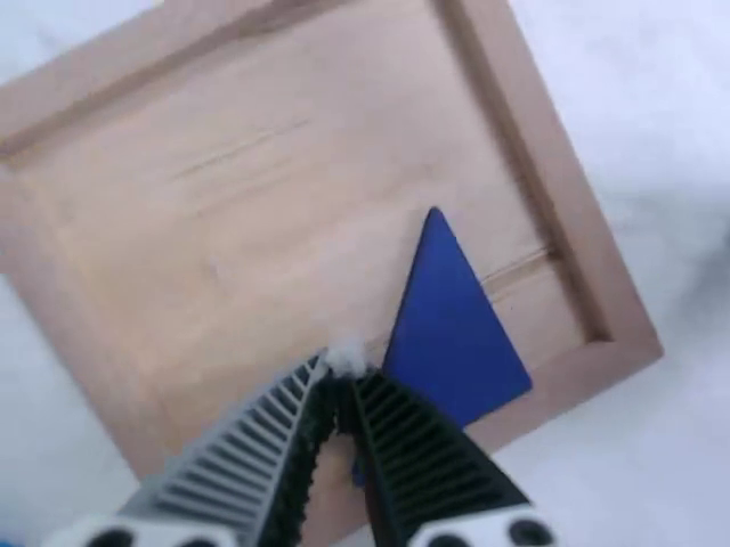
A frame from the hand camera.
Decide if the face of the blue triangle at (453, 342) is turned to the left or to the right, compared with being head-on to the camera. right
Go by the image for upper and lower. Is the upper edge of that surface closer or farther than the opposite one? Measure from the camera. closer
